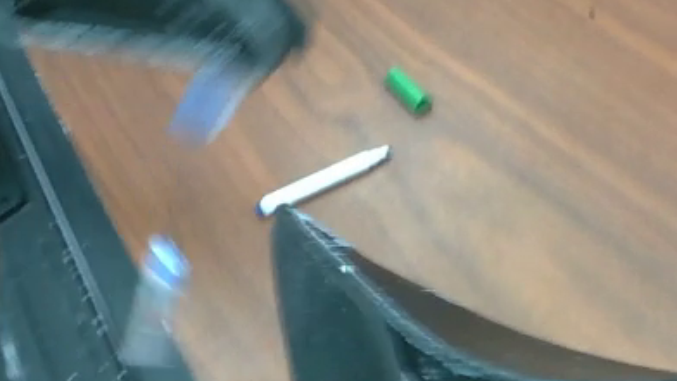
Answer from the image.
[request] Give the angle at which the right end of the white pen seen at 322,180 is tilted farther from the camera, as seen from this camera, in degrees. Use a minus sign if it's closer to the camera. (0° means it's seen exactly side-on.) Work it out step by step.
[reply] Ends: right 390,150; left 255,209
Axis, left to right (right, down, forward): [0.91, -0.42, 0.04]
Result: 2
